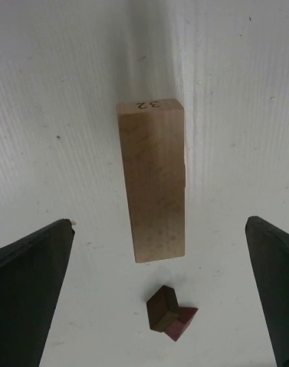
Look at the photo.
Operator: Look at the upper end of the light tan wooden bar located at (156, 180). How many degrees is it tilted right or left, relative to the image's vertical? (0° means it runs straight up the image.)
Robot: 2 degrees left
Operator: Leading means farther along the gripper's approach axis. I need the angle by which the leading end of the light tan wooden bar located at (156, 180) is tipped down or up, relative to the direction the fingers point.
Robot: 71 degrees up
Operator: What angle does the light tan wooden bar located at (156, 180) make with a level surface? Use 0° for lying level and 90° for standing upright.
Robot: 1 degree
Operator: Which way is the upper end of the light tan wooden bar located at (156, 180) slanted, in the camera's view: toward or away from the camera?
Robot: Toward
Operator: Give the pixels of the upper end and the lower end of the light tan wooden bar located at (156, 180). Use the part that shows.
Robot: (154, 99) and (159, 261)
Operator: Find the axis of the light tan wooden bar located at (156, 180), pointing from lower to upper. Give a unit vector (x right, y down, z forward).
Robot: [-0.04, -0.86, -0.51]
